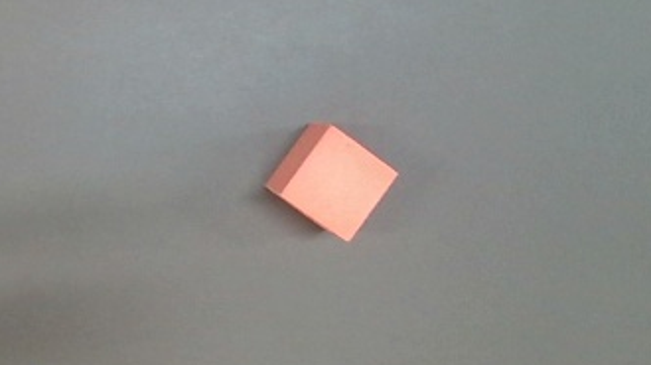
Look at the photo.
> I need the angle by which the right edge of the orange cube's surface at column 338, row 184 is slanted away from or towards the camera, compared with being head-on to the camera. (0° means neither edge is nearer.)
Away from the camera by 13°
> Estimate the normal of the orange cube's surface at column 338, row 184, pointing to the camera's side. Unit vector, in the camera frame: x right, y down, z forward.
x=0.21, y=0.09, z=-0.97
